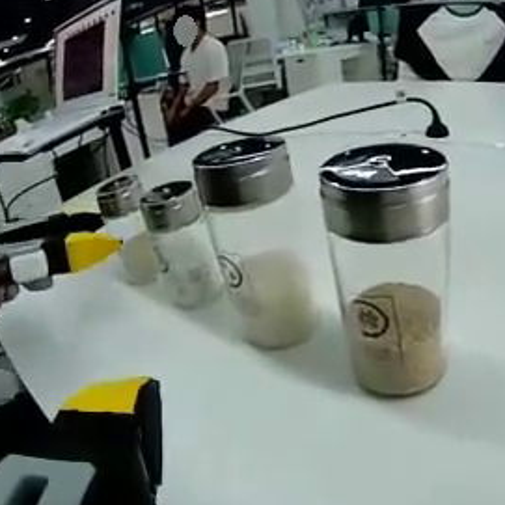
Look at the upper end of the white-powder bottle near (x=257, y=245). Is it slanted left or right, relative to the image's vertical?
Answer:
Left.
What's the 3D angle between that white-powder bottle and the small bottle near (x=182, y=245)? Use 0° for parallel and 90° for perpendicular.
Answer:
2 deg.
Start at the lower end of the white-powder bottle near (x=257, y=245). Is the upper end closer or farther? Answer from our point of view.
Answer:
Closer.
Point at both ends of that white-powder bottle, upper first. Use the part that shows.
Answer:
(x=232, y=141) and (x=288, y=347)
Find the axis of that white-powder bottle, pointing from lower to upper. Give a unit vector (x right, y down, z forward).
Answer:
[-0.24, -0.86, -0.45]
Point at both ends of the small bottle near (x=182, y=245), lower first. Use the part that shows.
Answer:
(x=204, y=305) and (x=165, y=184)
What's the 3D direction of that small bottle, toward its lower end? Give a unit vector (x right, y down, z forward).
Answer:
[0.22, 0.85, 0.47]
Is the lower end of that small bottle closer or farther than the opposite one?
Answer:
Farther.
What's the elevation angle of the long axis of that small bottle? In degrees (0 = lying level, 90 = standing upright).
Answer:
88 deg.
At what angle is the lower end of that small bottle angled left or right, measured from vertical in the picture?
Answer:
Right by 18 deg.
